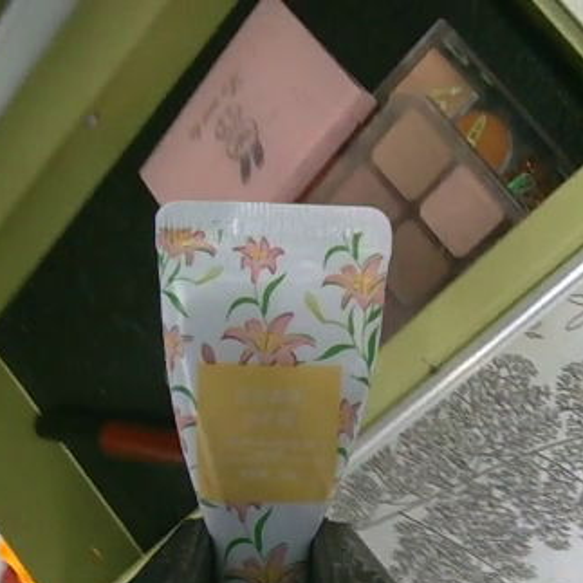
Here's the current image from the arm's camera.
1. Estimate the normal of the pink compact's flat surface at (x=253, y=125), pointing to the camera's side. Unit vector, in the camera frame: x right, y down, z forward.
x=-0.57, y=-0.13, z=-0.81
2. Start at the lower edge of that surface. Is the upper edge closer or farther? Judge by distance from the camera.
Farther.
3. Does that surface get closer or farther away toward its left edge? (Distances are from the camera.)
Farther away.
